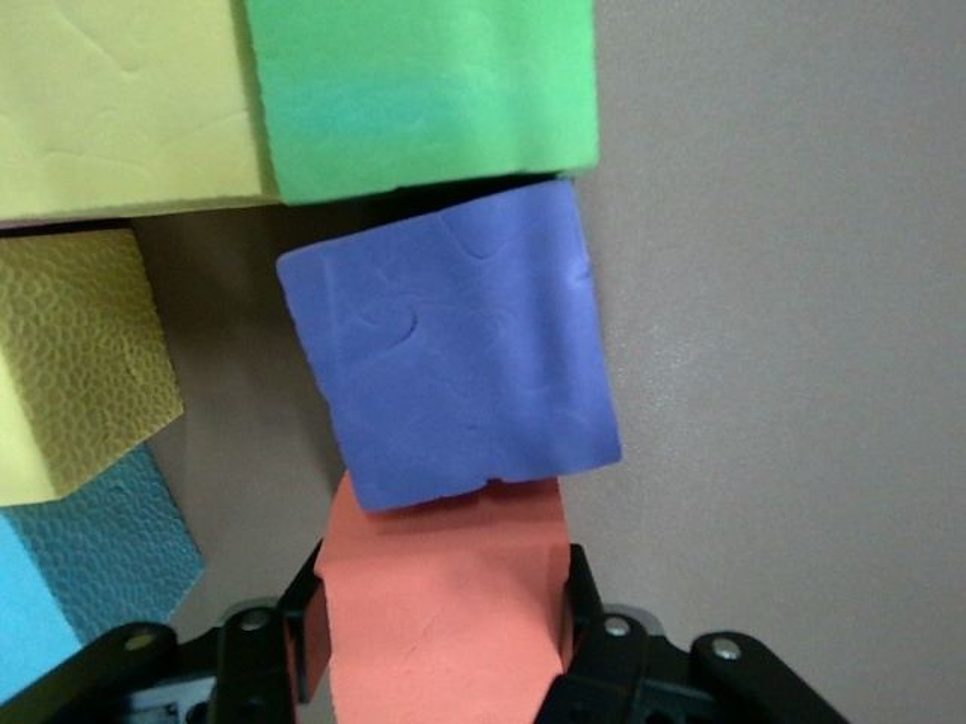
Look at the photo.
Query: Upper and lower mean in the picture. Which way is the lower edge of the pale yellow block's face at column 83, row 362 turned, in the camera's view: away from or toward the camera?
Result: Toward
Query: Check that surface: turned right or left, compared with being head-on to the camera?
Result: Right
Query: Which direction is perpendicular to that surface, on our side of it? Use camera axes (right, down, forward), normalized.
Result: (0.99, -0.12, -0.04)
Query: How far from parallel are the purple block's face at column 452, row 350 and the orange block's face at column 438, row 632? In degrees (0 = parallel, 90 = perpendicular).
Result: 7 degrees
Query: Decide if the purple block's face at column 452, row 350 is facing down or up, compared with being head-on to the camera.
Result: Down
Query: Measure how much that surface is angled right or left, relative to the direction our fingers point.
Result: 5 degrees left
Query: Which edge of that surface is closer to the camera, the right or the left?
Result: Right
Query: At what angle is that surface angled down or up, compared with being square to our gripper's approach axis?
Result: 12 degrees down
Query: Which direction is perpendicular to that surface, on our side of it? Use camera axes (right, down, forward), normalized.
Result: (-0.09, 0.29, -0.95)
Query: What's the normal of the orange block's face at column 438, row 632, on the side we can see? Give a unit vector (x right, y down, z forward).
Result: (0.01, 0.22, -0.98)
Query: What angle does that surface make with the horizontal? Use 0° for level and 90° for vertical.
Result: 6 degrees
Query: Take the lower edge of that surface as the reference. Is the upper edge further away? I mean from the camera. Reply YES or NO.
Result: NO
